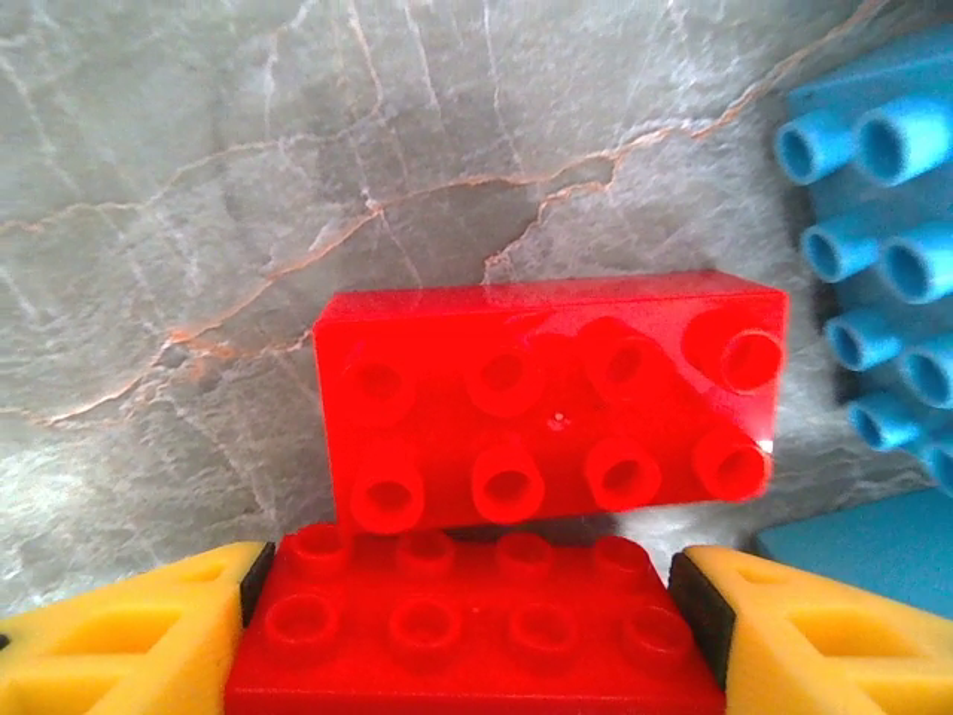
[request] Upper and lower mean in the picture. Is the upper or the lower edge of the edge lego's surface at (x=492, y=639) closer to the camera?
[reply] The lower edge.
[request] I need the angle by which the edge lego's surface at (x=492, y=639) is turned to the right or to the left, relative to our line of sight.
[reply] 6° to the right.
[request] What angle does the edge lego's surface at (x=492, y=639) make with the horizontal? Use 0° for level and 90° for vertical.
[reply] 83°.
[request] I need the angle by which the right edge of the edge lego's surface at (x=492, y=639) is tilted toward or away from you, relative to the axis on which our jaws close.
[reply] 5° away from me.
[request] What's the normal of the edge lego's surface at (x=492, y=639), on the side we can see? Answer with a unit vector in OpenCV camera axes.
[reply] x=0.07, y=-0.92, z=-0.40
